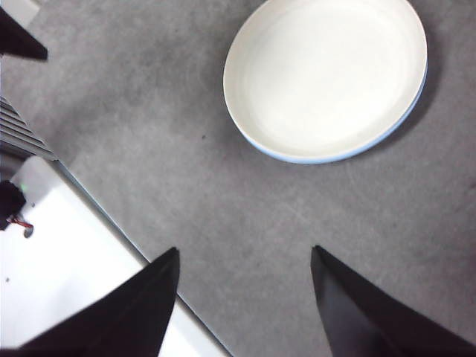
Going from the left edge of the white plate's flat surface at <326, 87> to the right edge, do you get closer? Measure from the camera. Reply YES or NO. YES
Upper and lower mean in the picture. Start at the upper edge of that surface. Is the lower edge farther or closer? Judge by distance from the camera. Closer.
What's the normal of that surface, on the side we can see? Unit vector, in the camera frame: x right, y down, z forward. x=-0.39, y=-0.29, z=-0.87
